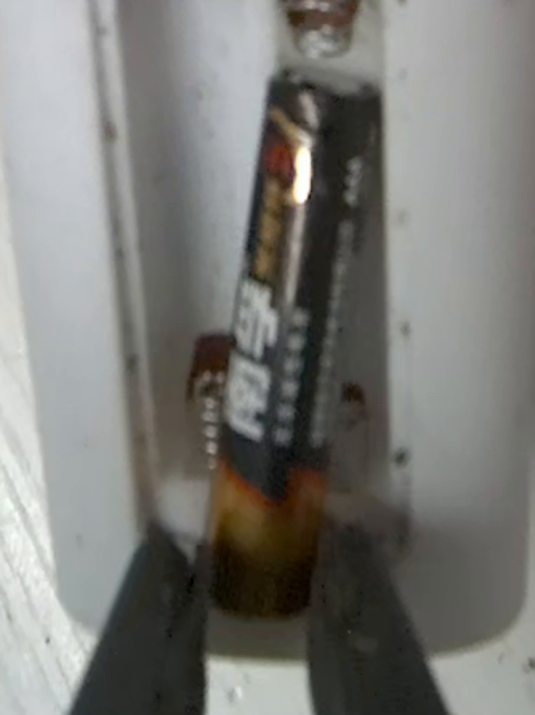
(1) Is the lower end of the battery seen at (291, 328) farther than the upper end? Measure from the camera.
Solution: yes
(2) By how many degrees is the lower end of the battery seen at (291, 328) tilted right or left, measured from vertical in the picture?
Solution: 8° left
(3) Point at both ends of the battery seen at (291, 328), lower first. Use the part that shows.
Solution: (252, 617) and (325, 74)
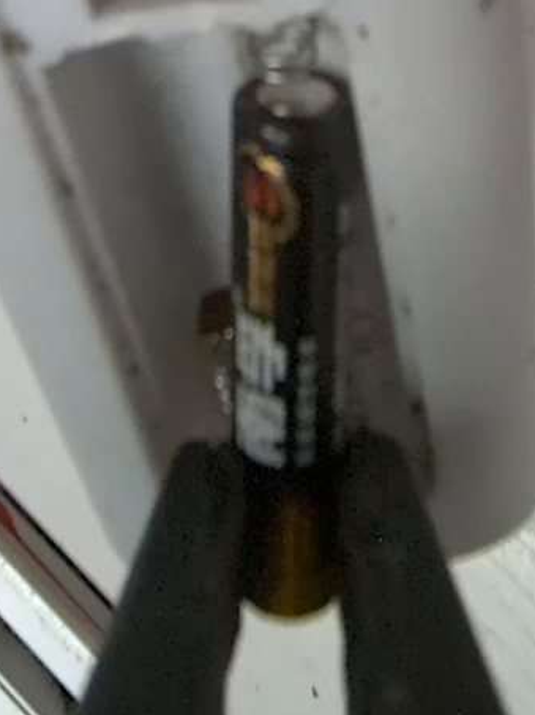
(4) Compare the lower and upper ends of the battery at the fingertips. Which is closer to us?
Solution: the upper end
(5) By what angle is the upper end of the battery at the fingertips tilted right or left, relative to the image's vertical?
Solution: 0°
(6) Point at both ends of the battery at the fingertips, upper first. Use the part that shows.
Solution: (290, 70) and (291, 616)
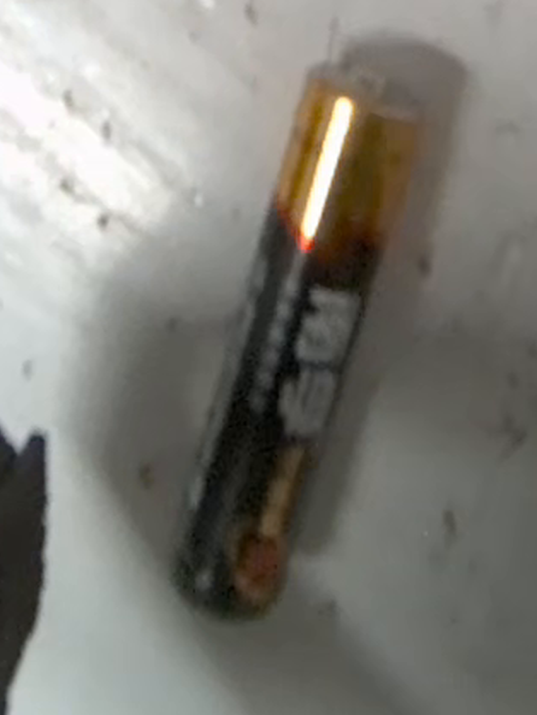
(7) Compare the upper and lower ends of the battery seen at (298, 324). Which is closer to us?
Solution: the upper end
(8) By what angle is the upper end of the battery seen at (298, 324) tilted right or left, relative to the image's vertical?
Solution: 17° right
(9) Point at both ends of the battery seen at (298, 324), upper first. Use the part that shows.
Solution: (374, 78) and (209, 611)
